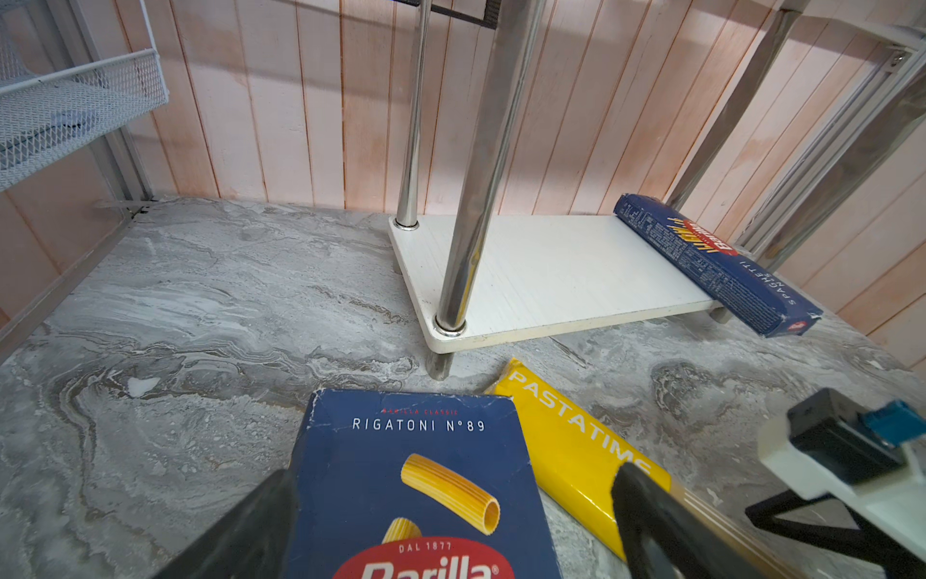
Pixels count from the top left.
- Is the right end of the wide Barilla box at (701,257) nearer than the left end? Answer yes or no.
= yes
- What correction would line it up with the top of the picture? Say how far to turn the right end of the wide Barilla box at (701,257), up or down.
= turn it 37° up
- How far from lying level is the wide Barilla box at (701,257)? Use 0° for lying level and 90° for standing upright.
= 0°
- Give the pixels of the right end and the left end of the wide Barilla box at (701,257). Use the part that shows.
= (802,333) and (621,197)
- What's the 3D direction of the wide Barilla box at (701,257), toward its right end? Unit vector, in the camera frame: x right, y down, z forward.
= [0.33, 0.64, -0.69]
